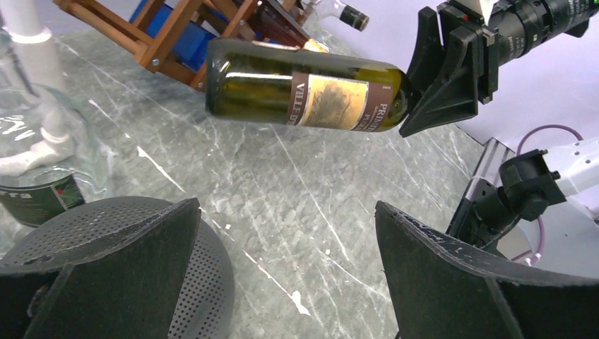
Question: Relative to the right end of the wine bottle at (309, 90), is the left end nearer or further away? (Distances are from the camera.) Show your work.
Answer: Ends: left (206, 75); right (412, 105)
Axis, right to left (right, down, forward): (-0.96, -0.07, -0.25)
Result: Nearer

